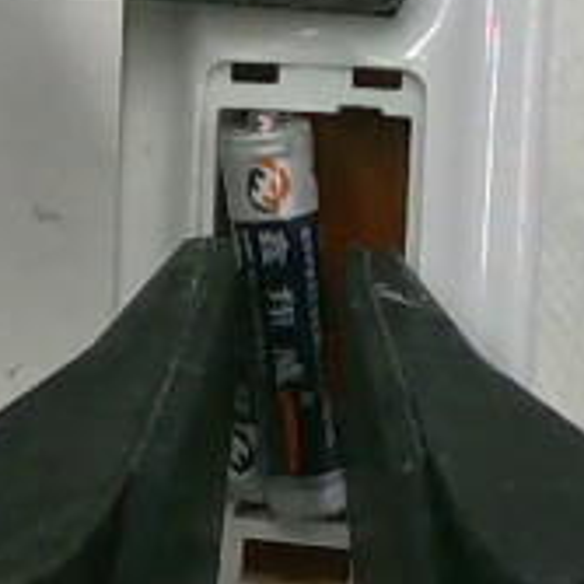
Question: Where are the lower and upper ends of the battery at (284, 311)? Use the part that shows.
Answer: (306, 518) and (263, 110)

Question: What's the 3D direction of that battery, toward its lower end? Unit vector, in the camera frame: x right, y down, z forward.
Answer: x=0.10, y=0.98, z=0.15

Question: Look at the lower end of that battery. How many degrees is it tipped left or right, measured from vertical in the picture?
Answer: Right by 6°

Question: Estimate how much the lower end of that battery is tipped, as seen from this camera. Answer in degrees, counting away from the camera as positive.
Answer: 10

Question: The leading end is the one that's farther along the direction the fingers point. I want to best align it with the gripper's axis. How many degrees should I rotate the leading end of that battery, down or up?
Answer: Turn it down by 42°

